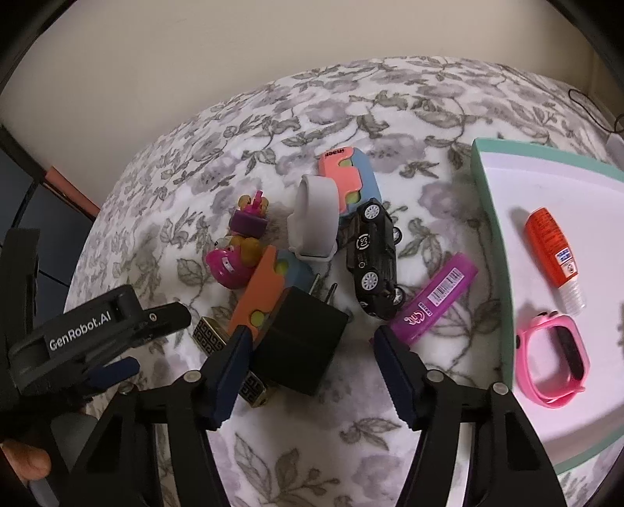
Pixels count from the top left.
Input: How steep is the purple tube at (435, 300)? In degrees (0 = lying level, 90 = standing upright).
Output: 1 degree
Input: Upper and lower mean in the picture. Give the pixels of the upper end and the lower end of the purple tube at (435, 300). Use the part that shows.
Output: (469, 259) and (398, 338)
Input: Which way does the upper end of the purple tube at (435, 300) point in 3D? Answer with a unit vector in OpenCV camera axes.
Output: [0.74, -0.67, 0.06]
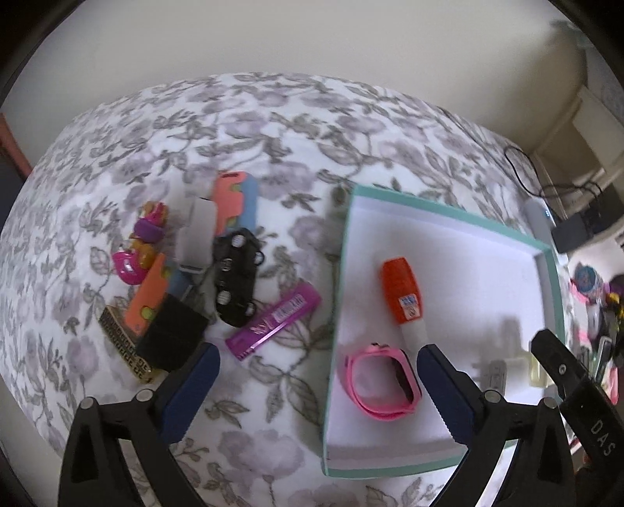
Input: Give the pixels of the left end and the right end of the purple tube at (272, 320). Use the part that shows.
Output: (230, 351) and (315, 288)
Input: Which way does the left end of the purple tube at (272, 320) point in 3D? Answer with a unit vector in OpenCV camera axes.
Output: [-0.78, 0.54, -0.31]
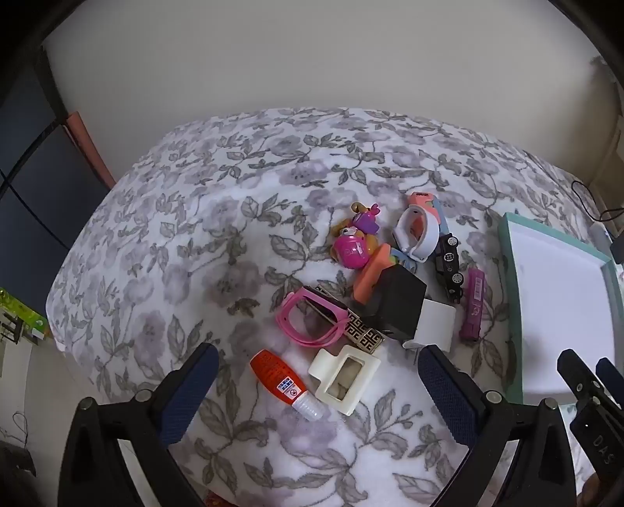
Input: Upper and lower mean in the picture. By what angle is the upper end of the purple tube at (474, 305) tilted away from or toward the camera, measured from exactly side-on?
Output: away by 28 degrees
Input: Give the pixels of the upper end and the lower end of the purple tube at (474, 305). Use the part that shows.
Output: (477, 267) and (469, 342)
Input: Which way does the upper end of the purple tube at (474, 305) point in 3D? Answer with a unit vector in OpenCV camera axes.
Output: [0.40, -0.79, 0.47]
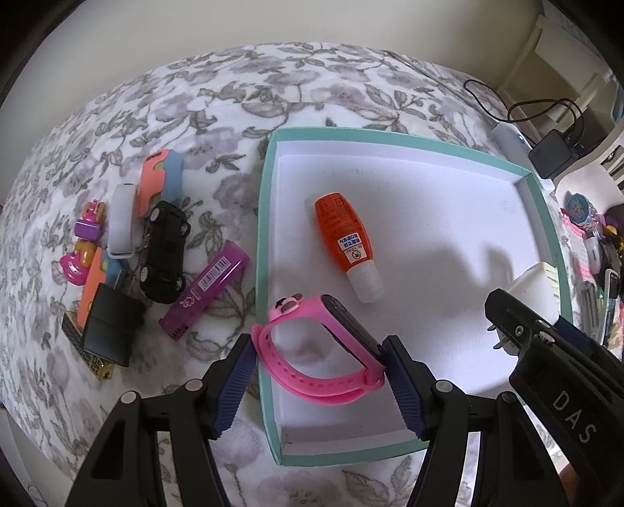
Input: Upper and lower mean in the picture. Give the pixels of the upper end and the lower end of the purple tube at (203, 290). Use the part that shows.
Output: (242, 249) and (166, 333)
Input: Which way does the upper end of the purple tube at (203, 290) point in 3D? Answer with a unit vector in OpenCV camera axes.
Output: [0.67, -0.69, 0.27]
